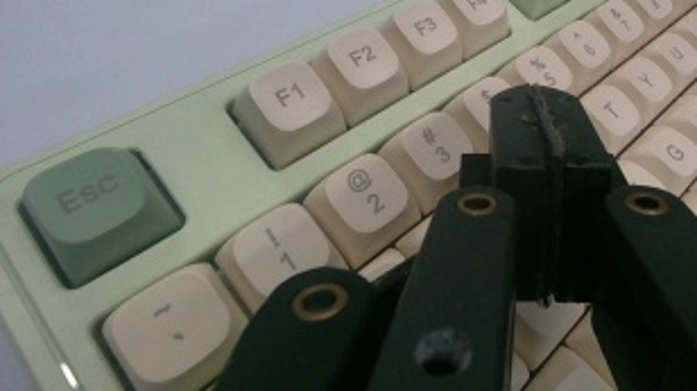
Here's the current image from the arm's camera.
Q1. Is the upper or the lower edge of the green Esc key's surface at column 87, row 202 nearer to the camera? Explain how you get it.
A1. Normal (right, down, forward): [0.15, -0.30, -0.94]
Result: the lower edge

